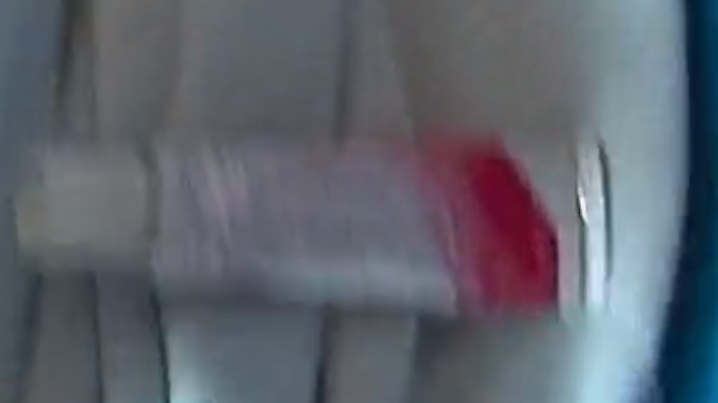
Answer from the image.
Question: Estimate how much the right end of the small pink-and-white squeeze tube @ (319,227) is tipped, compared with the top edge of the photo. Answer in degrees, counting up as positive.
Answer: -2

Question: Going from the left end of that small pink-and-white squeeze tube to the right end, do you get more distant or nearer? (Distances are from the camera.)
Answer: more distant

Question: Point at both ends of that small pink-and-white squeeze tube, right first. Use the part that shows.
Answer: (614,235) and (18,209)

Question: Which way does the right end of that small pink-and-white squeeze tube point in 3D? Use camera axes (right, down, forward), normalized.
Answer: [0.87, 0.06, 0.49]

